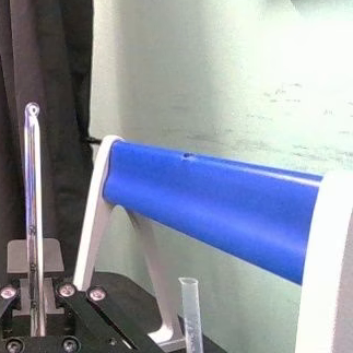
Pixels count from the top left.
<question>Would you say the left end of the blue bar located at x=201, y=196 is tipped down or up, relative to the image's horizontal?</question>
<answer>Up</answer>
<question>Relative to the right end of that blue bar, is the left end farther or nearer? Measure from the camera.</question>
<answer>Farther</answer>
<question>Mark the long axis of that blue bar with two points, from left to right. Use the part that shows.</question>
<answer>x=107, y=162 and x=316, y=237</answer>
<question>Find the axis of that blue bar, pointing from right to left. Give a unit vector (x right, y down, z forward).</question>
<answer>(-0.59, -0.18, 0.79)</answer>
